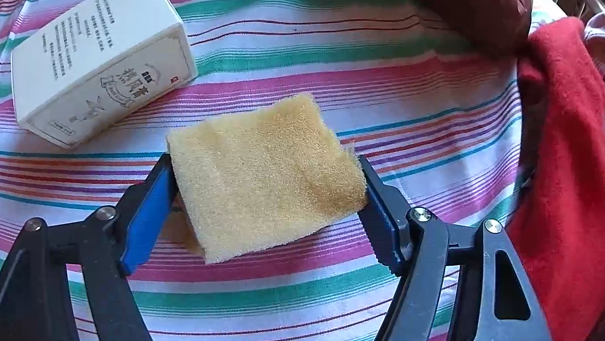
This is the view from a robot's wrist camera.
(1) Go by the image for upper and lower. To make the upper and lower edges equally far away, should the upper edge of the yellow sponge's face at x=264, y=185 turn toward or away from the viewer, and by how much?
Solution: Turn it toward the viewer by 7 degrees
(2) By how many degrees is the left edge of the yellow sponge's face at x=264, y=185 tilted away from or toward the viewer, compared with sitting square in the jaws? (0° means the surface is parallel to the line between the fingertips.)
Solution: 0 degrees
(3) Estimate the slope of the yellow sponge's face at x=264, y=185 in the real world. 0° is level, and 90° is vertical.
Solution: 3 degrees
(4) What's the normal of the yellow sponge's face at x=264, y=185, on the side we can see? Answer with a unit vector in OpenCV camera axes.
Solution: (0.14, -0.18, -0.97)
